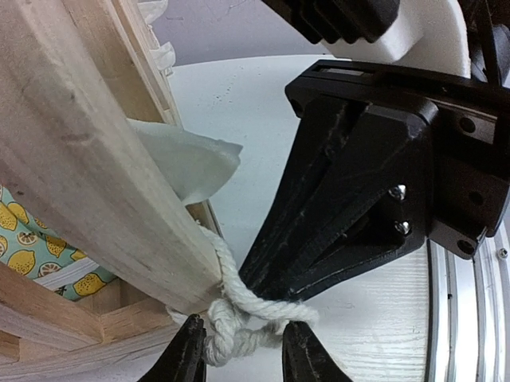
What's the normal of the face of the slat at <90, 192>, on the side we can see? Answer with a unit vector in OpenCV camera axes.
x=0.40, y=0.67, z=-0.62
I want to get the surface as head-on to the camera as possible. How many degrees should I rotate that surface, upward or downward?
Turn it 43° up.
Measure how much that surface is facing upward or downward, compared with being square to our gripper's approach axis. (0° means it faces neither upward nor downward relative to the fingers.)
21° down.
